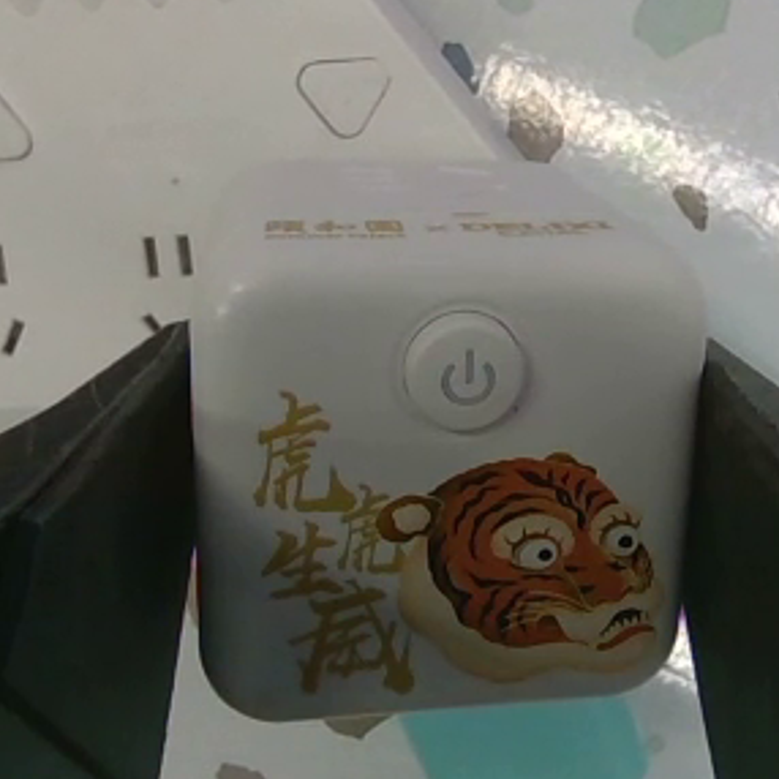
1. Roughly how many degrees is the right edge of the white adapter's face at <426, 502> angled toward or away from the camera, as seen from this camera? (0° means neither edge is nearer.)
away by 7 degrees
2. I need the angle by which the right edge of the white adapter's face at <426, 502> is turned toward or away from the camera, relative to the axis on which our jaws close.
away by 8 degrees
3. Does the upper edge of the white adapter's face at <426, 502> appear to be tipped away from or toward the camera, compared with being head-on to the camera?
toward
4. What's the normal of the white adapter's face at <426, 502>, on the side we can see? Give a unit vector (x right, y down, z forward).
x=0.08, y=0.35, z=-0.93
